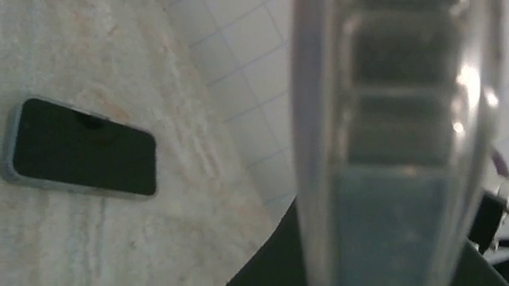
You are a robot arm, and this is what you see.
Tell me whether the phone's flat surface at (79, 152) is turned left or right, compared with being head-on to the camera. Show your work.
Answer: Normal (right, down, forward): [0.80, -0.35, -0.49]
Result: right
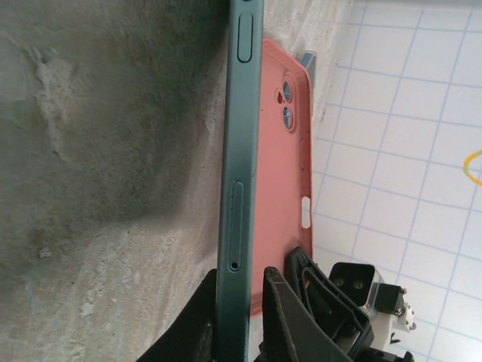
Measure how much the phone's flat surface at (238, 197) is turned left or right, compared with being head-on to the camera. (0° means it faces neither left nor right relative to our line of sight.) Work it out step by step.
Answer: Normal (right, down, forward): [0.02, -0.04, -1.00]
Result: right by 1 deg
